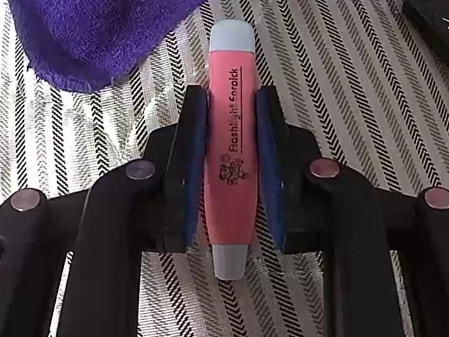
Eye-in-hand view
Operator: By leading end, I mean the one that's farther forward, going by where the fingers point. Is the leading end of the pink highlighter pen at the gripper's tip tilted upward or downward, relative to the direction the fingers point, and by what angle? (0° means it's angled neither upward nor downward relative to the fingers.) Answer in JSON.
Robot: {"direction": "up", "degrees": 45}
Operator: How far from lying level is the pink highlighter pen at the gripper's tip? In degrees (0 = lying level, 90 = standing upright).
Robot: 4°
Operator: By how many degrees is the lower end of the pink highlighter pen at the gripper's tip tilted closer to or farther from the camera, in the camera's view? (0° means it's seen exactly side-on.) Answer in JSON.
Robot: {"direction": "closer", "degrees": 8}
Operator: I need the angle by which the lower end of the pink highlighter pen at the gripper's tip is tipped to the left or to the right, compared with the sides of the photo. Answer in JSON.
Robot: {"direction": "left", "degrees": 2}
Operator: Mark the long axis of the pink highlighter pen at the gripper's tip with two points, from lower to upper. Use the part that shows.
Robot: (227, 280) and (235, 20)
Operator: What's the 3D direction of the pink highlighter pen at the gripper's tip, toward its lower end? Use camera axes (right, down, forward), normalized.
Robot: (-0.03, 1.00, -0.07)
